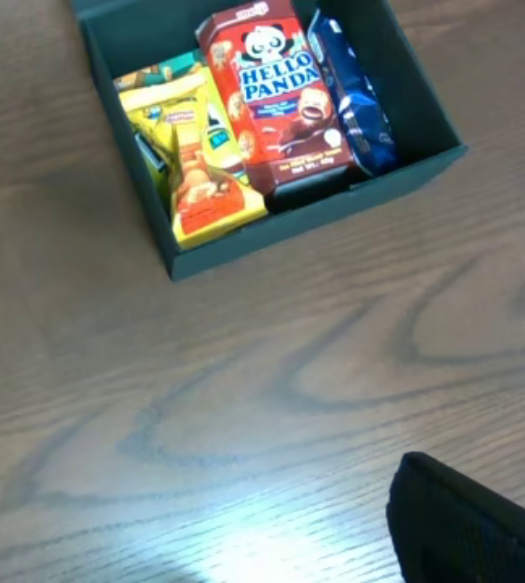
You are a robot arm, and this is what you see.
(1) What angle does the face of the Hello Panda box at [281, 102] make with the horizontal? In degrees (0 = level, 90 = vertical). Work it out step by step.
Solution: Normal (right, down, forward): (0.14, -0.14, -0.98)
Up: (0.17, -0.17, -0.97)
Result: 3°.
